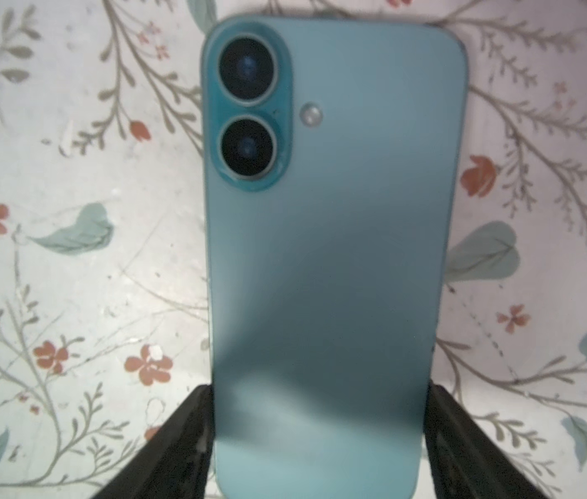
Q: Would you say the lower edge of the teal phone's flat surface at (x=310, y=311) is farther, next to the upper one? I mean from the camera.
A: Yes.
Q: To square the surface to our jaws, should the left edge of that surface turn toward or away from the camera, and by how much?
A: Turn it toward the camera by 3 degrees.
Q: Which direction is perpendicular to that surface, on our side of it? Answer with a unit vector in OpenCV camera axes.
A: x=-0.13, y=0.24, z=-0.96
